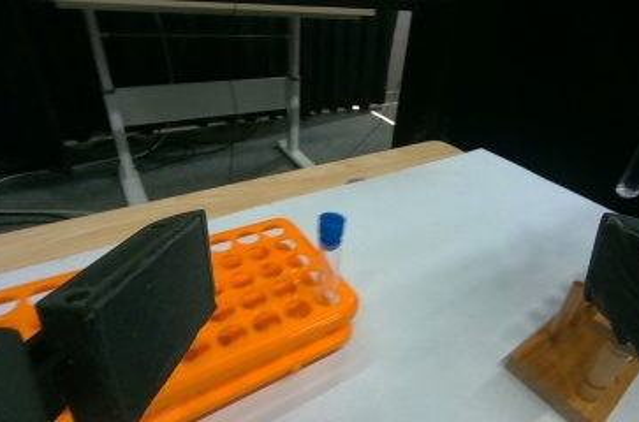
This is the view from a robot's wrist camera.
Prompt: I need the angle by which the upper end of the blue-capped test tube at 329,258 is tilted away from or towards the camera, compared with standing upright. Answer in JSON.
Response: {"direction": "towards", "degrees": 3}

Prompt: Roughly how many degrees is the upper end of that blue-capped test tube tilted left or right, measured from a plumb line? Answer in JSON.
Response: {"direction": "left", "degrees": 1}

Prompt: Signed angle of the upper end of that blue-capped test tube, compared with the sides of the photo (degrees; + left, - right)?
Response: -3

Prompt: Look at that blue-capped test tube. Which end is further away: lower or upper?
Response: The lower end

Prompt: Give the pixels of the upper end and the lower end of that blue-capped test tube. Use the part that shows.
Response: 332,213 and 327,304

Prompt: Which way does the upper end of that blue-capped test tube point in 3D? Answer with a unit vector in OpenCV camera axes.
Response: x=0.03, y=-0.82, z=-0.58

